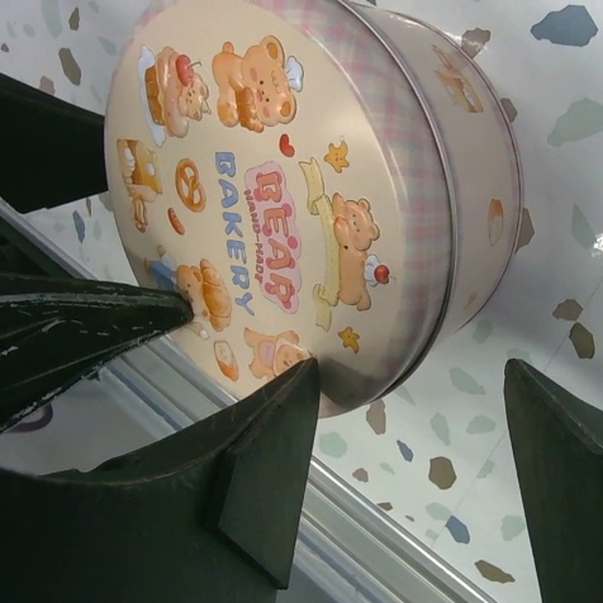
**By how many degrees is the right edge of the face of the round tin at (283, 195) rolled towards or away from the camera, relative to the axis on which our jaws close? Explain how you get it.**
Normal (right, down, forward): x=-0.66, y=0.31, z=-0.68
Line between the fingertips: x=0.97, y=0.00, z=-0.22
Result: 30° towards

